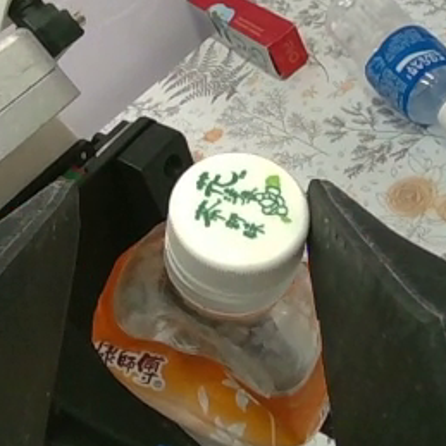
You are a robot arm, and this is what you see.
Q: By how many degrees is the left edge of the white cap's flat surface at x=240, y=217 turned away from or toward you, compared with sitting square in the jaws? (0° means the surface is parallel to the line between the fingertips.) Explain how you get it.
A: Normal (right, down, forward): (-0.01, -0.50, -0.87)
Line between the fingertips: (1.00, 0.00, 0.03)
Result: 2 deg away from me
